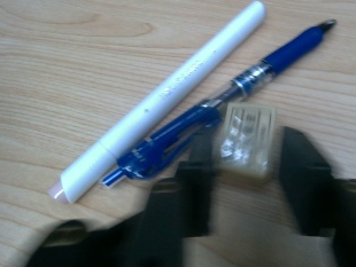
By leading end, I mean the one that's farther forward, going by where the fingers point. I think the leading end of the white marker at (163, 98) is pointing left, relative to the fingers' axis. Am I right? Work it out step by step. Ends: right (263, 5); left (55, 199)
Axis, left to right (right, down, forward): (0.67, -0.70, 0.23)
Fingers: (0.16, -0.29, 0.94)
Result: no
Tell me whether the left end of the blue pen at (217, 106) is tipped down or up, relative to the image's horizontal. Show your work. Ends: left (106, 189); right (334, 18)
Result: down
